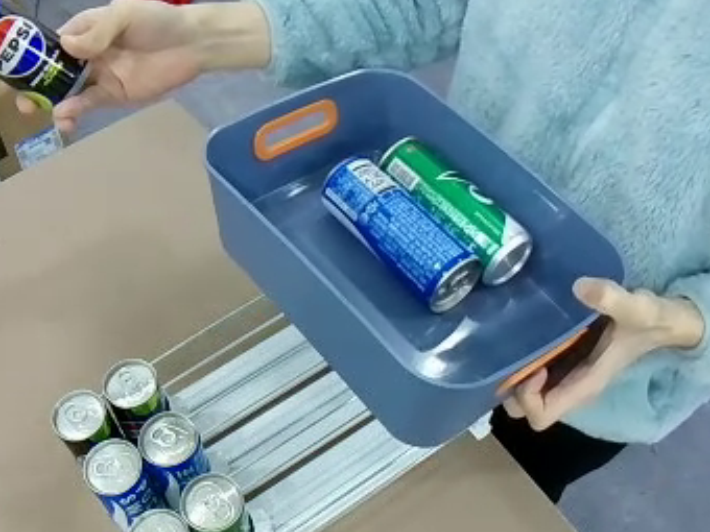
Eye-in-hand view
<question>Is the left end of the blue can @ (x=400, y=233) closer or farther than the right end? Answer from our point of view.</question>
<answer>farther</answer>
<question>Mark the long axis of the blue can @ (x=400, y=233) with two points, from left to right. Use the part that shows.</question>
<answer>(x=333, y=171) and (x=465, y=296)</answer>
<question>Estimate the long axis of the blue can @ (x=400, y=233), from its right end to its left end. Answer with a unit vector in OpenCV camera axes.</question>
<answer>[-0.62, -0.64, 0.46]</answer>
